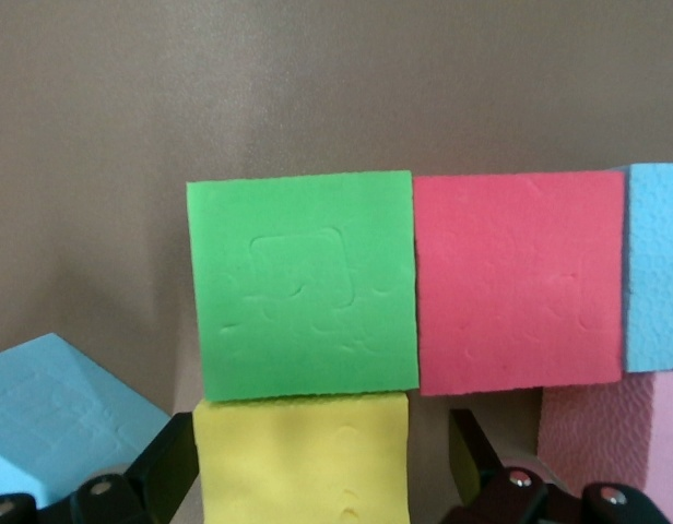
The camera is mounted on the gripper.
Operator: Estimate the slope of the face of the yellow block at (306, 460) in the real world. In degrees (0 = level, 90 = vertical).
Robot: 2°
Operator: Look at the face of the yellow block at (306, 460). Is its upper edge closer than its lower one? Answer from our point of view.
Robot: Yes
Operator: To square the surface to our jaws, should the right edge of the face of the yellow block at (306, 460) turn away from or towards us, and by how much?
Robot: Turn it towards us by 2°
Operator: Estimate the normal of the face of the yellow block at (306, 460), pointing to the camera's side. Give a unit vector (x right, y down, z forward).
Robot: [0.01, 0.10, -0.99]
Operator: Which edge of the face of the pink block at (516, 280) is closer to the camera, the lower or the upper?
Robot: Upper
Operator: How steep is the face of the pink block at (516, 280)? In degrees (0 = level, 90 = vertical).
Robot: 1°
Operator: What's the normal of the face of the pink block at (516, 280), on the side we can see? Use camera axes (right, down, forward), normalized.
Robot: [0.05, 0.09, -1.00]
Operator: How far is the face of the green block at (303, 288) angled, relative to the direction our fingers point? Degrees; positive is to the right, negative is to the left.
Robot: 1
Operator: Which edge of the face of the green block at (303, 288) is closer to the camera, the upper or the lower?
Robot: Upper
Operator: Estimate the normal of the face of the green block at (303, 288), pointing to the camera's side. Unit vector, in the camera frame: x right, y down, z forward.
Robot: [-0.01, 0.08, -1.00]
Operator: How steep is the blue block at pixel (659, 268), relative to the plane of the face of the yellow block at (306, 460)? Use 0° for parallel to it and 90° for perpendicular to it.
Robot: 3°
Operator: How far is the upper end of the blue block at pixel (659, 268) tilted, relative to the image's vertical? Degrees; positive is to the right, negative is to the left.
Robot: 1
